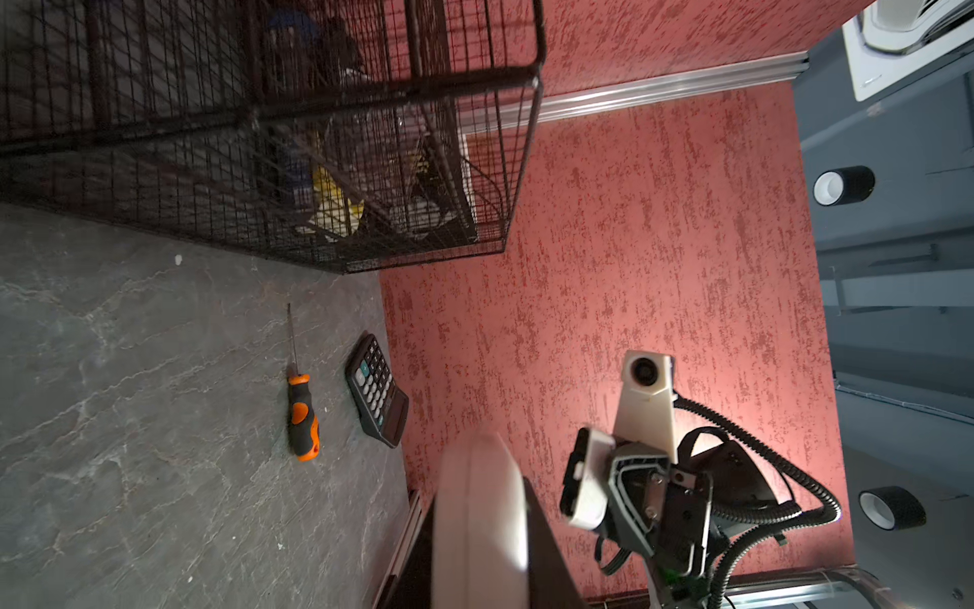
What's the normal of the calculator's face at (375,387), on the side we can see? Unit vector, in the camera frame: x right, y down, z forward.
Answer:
[0.96, -0.27, -0.10]
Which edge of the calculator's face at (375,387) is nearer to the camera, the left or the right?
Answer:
The left edge
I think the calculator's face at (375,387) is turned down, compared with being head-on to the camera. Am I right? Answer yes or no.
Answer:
No
